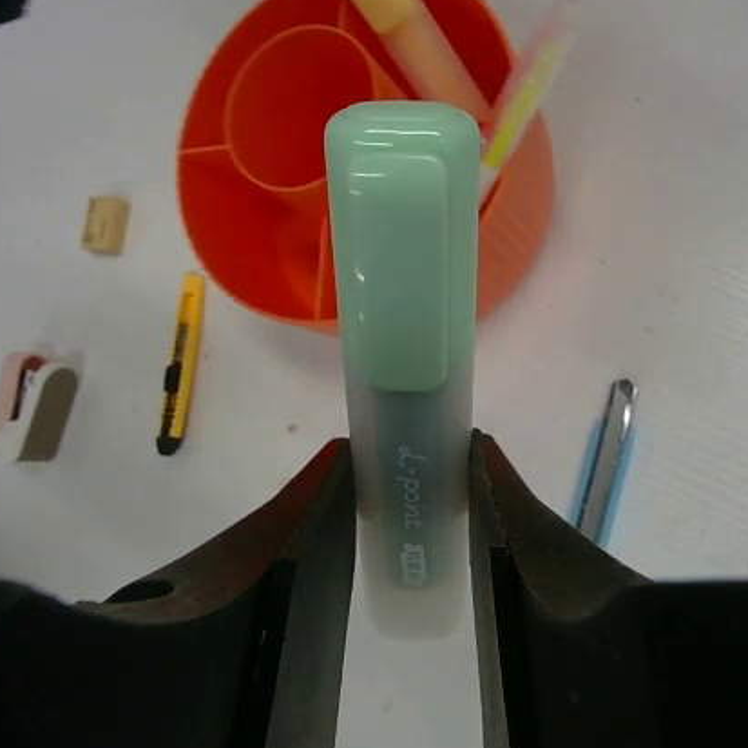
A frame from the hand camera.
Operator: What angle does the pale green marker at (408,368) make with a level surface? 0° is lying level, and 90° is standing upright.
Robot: 39 degrees
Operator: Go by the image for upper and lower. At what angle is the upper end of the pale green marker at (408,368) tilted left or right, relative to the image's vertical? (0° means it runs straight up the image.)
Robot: left by 1 degree
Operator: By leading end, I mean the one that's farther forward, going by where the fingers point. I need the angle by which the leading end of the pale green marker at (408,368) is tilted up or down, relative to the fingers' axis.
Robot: up by 75 degrees
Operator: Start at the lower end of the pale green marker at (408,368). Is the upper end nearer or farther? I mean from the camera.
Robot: nearer
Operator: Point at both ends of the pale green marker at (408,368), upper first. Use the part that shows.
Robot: (405,101) and (412,637)
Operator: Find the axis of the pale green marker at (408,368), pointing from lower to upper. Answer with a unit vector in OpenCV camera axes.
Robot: (-0.04, -0.81, -0.58)
